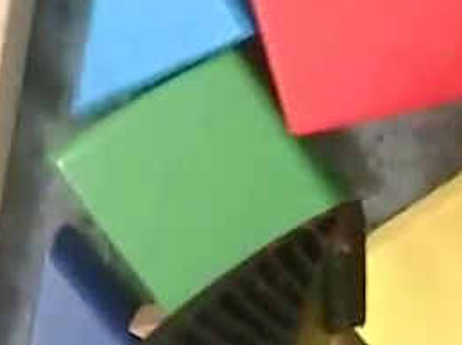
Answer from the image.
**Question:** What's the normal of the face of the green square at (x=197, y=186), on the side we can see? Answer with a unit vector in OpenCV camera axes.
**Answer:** [-0.24, 0.38, -0.89]

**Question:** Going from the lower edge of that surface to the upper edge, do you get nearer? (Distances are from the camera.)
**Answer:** Yep.

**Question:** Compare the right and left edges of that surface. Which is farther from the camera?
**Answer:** The left edge.

